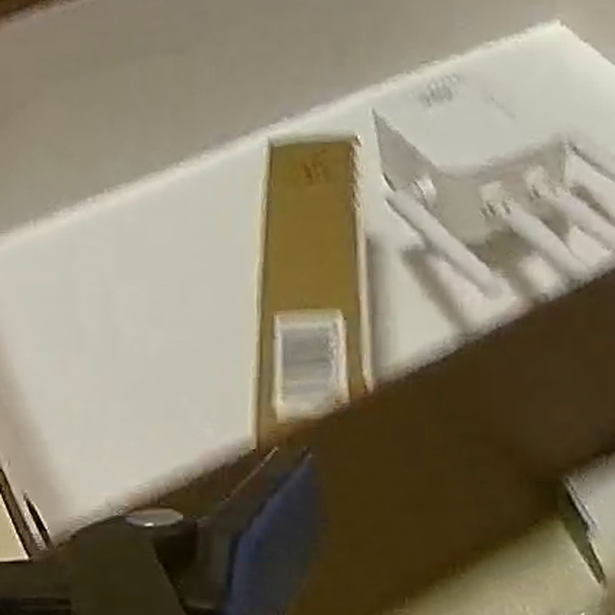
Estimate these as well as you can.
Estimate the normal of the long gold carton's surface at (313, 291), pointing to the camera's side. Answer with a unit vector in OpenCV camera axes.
[-0.13, -0.66, -0.74]
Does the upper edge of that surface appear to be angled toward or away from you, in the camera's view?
away from me
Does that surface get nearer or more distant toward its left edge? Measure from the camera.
more distant
